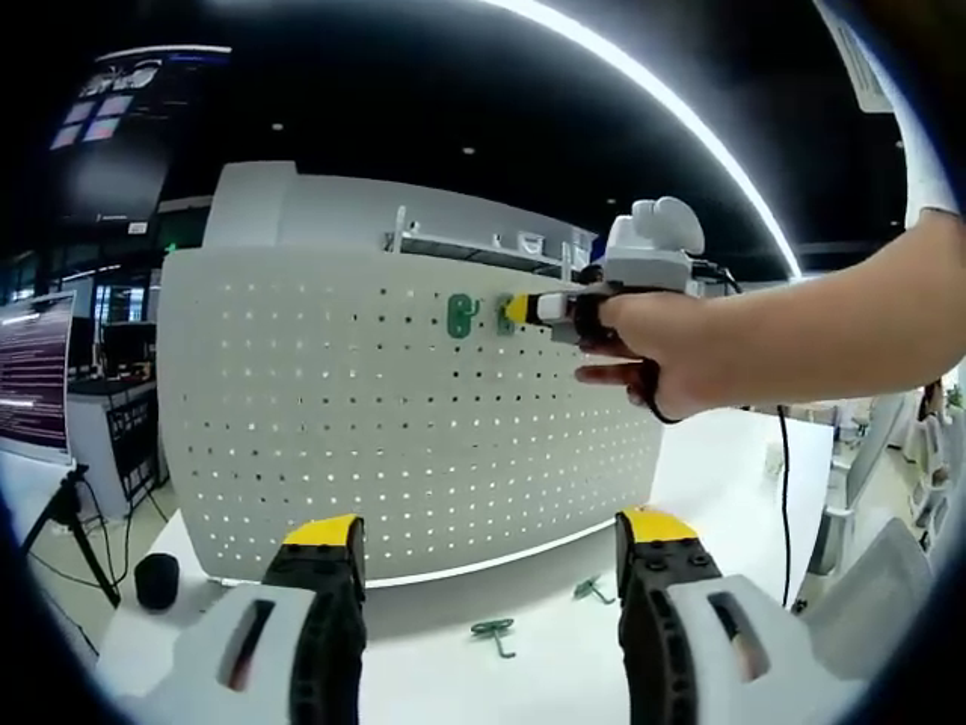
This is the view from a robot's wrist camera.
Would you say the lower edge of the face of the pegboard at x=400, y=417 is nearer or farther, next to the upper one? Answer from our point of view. Farther.
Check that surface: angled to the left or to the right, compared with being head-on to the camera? Right.
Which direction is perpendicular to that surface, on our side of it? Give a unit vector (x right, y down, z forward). (0.43, 0.08, -0.90)
